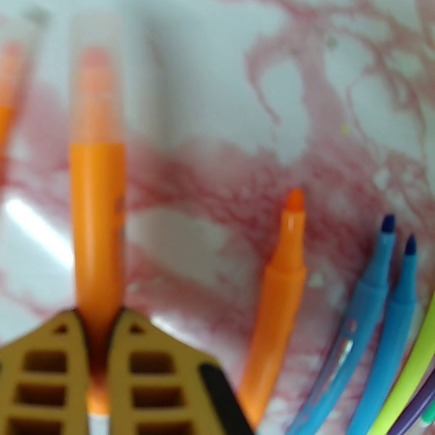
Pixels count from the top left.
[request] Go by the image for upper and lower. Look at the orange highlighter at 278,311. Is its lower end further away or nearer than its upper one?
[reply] Further away
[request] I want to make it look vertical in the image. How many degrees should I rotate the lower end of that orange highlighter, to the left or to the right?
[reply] Turn it 13 deg right
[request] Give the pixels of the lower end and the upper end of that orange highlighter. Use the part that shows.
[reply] 240,426 and 295,188
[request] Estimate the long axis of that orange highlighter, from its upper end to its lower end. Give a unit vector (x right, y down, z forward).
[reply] (-0.06, 0.99, 0.15)
